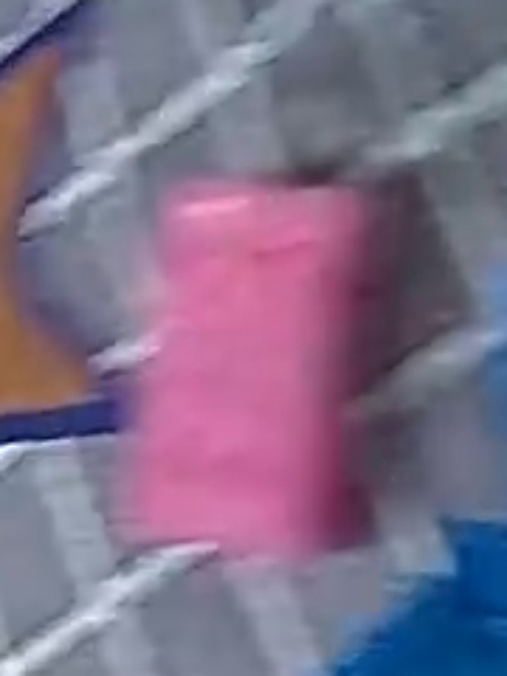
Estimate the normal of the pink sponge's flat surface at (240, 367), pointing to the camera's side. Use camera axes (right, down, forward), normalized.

(-0.55, -0.09, -0.83)

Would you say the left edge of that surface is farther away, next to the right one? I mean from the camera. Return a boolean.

true

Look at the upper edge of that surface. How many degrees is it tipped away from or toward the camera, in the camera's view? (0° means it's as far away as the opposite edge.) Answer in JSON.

{"direction": "away", "degrees": 5}

